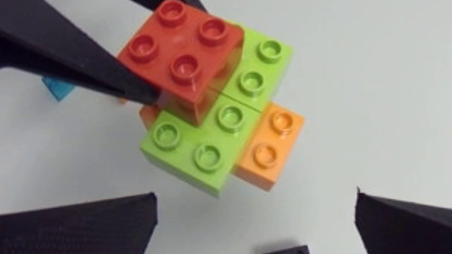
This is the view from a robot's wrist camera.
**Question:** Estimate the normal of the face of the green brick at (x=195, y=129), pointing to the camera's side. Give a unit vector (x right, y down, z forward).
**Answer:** x=-0.01, y=-0.36, z=-0.93

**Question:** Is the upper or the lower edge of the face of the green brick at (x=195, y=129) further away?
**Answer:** The upper edge.

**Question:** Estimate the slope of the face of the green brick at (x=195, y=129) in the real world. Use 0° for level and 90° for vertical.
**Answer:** 13°.

